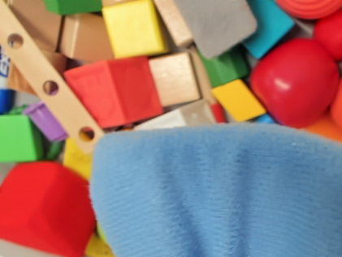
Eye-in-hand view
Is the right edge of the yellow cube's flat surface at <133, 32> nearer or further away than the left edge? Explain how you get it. Normal (right, down, forward): x=-0.20, y=0.11, z=-0.97
Result: Nearer
